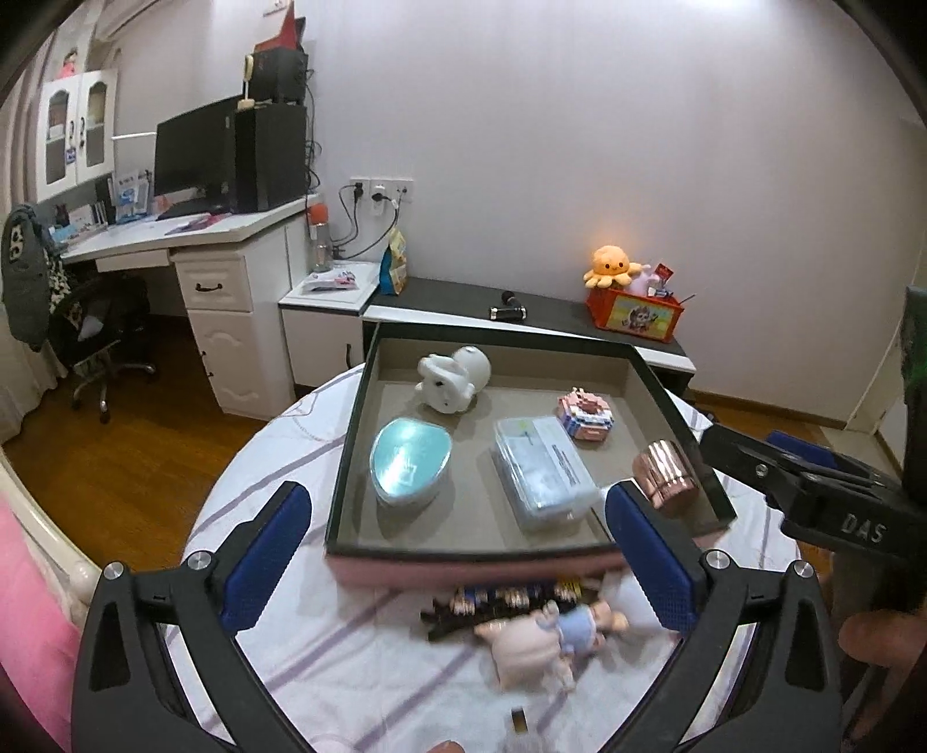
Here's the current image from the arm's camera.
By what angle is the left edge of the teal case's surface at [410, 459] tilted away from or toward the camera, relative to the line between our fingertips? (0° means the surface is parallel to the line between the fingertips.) 10° toward.
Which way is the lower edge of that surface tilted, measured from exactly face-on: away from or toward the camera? Toward.
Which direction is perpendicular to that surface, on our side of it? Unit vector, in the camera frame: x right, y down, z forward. x=0.19, y=-0.74, z=-0.65
